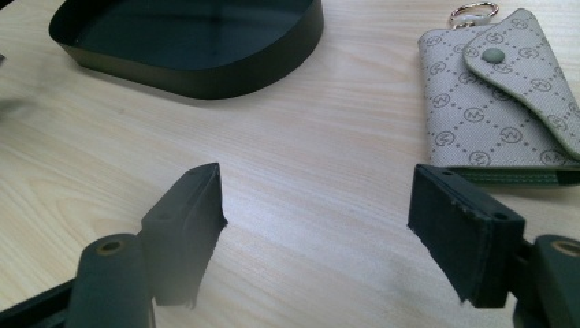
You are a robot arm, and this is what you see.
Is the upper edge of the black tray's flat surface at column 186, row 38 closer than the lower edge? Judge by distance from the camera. no
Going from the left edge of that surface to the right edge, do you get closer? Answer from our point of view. yes
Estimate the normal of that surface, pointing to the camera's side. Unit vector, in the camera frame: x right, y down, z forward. [-0.23, -0.51, -0.83]
